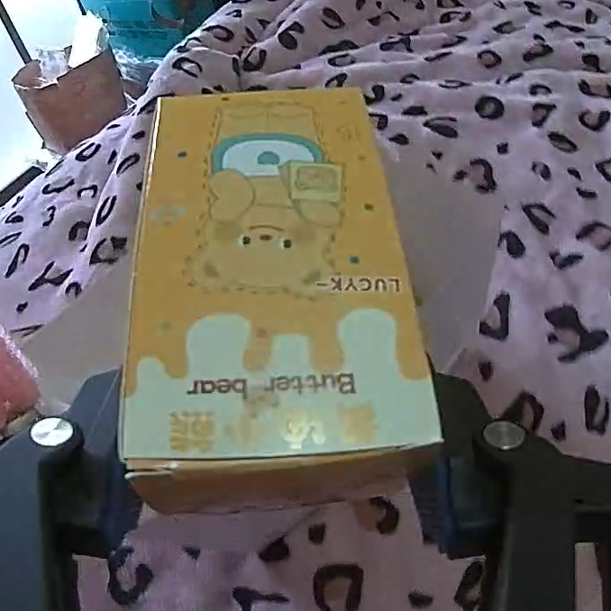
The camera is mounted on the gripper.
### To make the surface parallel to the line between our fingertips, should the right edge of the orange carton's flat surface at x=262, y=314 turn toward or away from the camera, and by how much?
0°.

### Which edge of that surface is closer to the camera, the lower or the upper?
Lower.

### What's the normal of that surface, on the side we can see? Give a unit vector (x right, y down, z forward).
x=0.04, y=-0.48, z=-0.88

